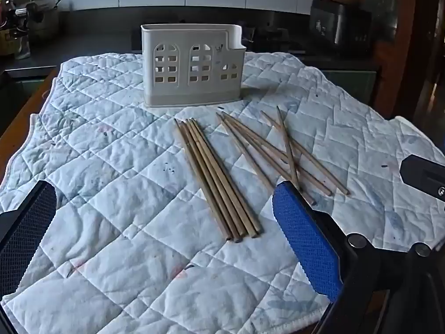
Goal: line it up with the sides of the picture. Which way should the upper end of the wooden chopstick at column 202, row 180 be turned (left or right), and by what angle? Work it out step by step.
Ends: upper column 175, row 118; lower column 228, row 241
Result: Turn it 24 degrees right

